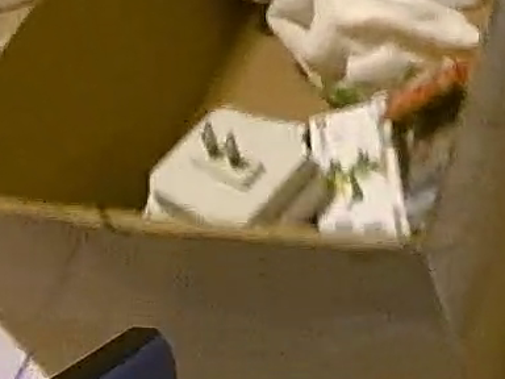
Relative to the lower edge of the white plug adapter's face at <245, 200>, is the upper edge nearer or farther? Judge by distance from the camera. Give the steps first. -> Normal (right, down, forward): [-0.19, -0.58, -0.80]
Result: Farther
